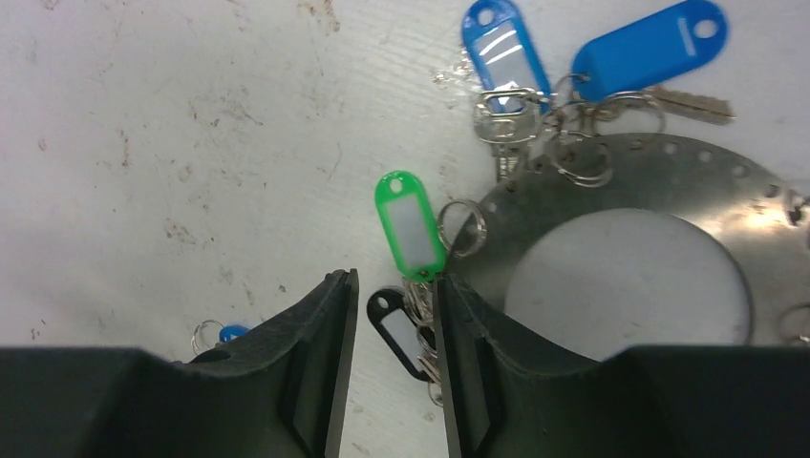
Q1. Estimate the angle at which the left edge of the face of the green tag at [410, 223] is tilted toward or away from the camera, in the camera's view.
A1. 17° away from the camera.

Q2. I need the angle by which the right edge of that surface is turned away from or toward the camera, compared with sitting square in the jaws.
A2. 18° toward the camera.

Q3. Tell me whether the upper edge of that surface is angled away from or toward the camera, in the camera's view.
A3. Toward the camera.

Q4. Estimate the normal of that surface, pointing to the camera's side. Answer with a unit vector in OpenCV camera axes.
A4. [-0.29, 0.22, -0.93]

